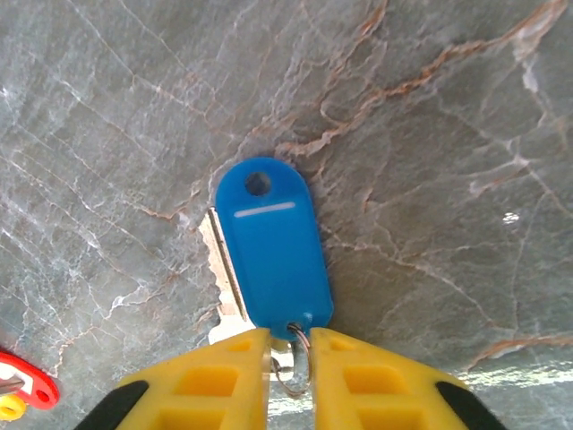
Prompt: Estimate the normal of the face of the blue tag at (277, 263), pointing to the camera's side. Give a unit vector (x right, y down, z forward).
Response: [-0.17, 0.37, -0.91]

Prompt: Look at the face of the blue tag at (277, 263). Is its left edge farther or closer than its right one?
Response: Farther

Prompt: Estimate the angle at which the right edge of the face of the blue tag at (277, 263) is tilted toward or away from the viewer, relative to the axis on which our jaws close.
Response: 9 degrees toward

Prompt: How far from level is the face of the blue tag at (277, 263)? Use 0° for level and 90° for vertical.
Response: 7 degrees

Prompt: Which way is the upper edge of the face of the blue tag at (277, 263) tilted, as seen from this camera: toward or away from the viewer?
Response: Toward

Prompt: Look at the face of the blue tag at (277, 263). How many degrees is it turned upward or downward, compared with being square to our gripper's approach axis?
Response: 5 degrees up

